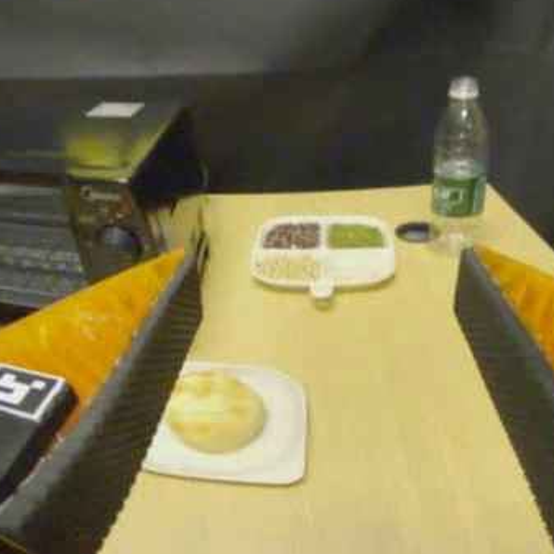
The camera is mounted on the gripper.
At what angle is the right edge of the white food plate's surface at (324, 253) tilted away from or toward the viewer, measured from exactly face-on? toward the viewer by 5°
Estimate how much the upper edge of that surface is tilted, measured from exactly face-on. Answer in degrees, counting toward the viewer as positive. -54
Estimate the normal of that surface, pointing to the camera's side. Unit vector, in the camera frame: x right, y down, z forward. (-0.09, -0.77, -0.63)
